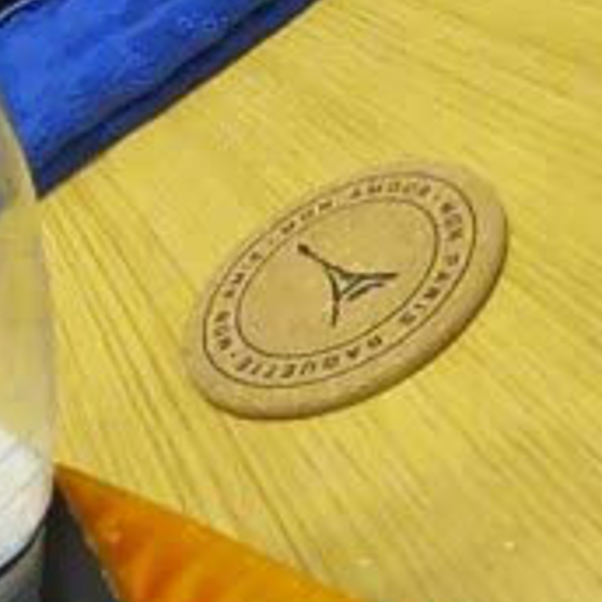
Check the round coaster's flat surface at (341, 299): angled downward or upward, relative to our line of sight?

up

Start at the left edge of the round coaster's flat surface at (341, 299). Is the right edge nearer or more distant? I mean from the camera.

nearer

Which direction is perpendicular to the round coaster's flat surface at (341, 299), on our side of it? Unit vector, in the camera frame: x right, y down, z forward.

[-0.45, -0.66, -0.60]

